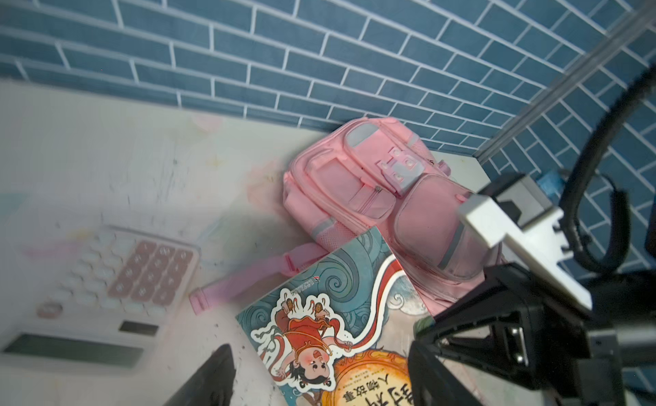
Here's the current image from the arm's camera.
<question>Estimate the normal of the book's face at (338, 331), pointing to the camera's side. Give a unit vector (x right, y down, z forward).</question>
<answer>(-0.02, -0.15, -0.99)</answer>
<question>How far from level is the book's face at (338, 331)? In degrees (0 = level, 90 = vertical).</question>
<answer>36°</answer>
